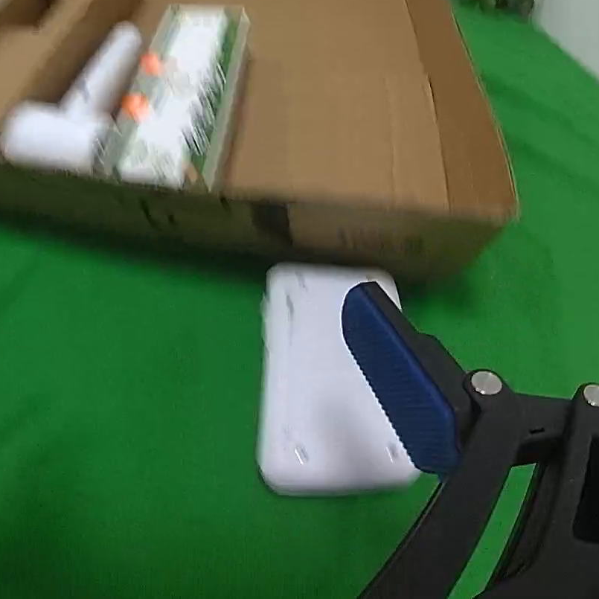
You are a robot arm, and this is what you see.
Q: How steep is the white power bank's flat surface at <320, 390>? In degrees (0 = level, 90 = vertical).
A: 3 deg.
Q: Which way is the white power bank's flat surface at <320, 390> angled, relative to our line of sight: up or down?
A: Up.
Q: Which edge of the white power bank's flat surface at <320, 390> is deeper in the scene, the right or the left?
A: The right edge.
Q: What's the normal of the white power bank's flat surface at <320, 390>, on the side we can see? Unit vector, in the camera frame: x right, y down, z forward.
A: [0.13, -0.62, -0.78]
